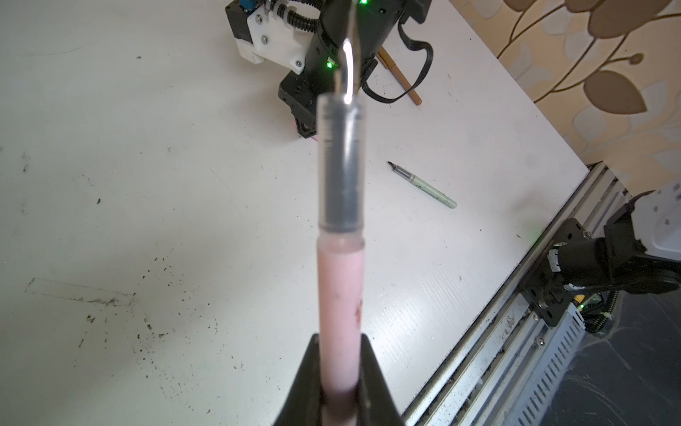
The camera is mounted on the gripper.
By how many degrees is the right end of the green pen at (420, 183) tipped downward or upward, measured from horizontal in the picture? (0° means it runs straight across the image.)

downward by 33°

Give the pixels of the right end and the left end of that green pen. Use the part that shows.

(456, 207) and (387, 162)

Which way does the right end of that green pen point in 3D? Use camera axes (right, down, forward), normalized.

(0.86, 0.50, 0.06)

